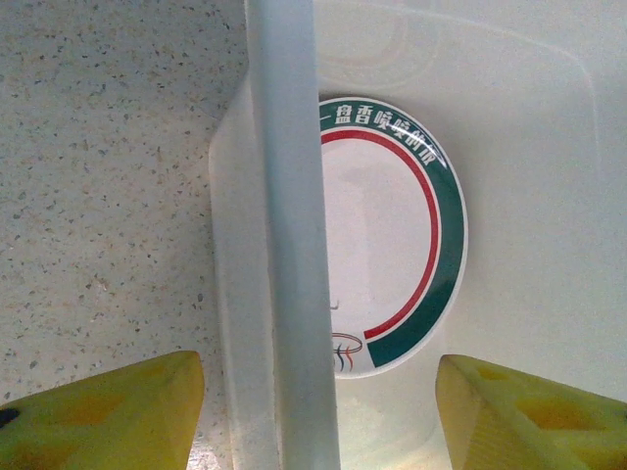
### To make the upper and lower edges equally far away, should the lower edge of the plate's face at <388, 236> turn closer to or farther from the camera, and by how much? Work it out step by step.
Normal (right, down, forward): x=0.39, y=0.05, z=-0.92
Result: turn it 4 degrees closer to the camera

